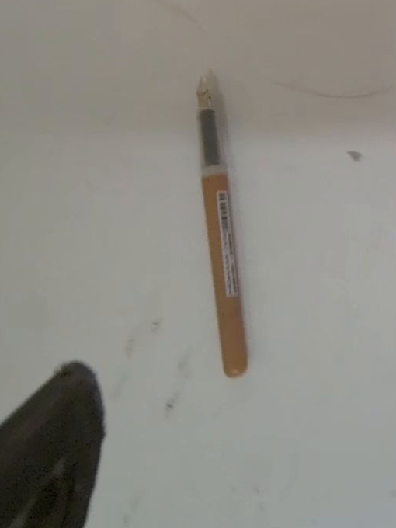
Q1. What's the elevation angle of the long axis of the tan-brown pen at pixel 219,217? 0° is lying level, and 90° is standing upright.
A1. 1°

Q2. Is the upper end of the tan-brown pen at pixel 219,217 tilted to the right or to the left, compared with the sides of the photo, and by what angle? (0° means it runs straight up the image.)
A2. 6° to the left

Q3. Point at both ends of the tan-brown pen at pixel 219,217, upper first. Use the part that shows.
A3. 203,73 and 236,376

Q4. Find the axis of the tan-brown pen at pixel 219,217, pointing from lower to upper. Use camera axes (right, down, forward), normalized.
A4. [-0.14, -0.99, 0.06]

